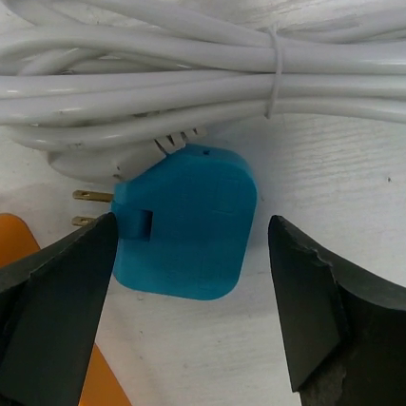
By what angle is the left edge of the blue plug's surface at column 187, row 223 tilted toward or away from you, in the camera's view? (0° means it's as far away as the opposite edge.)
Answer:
6 degrees away
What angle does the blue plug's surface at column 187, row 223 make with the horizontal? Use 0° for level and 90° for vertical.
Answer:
2 degrees
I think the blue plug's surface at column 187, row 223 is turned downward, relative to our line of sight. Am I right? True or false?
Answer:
true
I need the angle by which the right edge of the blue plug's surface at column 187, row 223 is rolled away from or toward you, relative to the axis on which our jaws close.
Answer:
3 degrees toward
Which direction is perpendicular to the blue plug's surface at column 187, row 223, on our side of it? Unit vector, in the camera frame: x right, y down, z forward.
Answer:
[-0.06, 0.41, -0.91]
